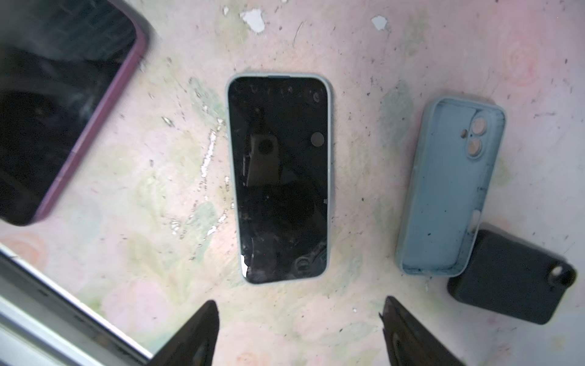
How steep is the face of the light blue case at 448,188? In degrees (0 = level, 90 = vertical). 0°
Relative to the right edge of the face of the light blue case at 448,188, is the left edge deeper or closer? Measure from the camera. closer
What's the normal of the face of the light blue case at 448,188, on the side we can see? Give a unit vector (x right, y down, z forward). [0.15, 0.15, -0.98]
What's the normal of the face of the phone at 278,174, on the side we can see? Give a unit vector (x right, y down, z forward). [0.14, 0.16, -0.98]
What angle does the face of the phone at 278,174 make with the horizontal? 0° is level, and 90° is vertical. 1°
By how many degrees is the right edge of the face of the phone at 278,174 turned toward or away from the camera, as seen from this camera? 4° away
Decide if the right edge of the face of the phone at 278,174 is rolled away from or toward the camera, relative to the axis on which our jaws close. away
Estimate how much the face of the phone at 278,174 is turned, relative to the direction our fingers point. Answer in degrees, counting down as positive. -15
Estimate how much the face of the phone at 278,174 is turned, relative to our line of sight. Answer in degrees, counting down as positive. 7
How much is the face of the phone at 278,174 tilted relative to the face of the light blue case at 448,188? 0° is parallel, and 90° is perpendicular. 1°
